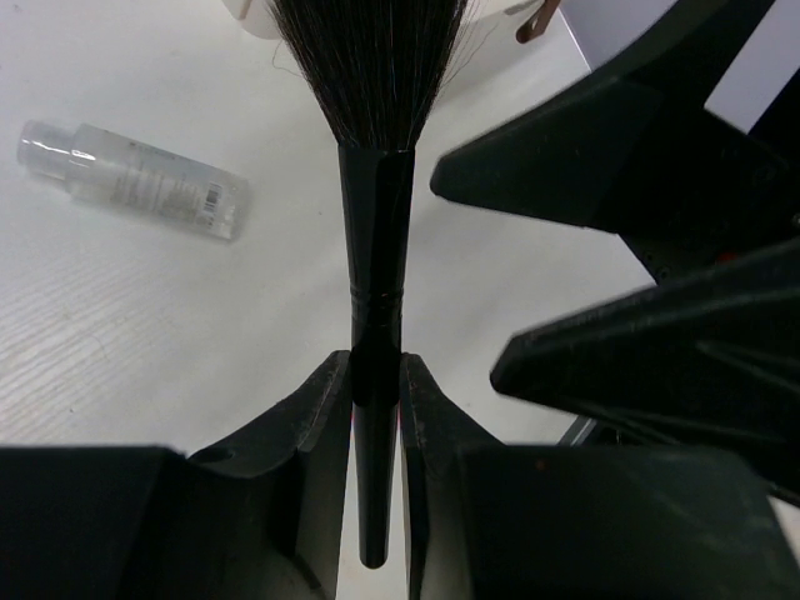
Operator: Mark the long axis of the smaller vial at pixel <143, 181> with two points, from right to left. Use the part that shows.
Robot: <245, 213> and <19, 142>
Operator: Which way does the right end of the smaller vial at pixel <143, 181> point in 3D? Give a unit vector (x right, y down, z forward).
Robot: x=0.88, y=0.24, z=0.41
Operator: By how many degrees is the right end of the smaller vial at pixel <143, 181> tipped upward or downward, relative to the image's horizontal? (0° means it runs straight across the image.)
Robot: 17 degrees downward
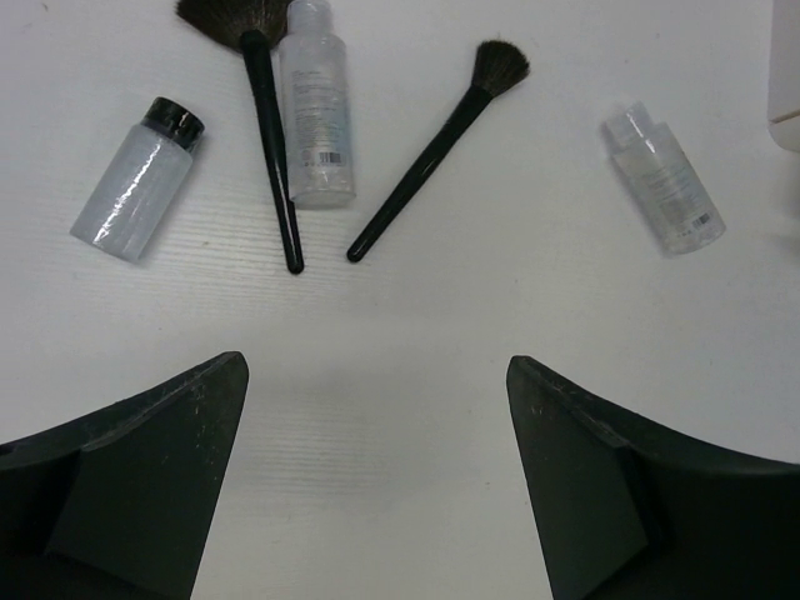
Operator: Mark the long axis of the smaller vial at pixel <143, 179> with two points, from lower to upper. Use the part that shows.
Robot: <103, 251> and <183, 107>
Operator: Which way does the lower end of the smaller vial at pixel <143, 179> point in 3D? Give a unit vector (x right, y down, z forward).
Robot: x=-0.43, y=0.90, z=-0.12
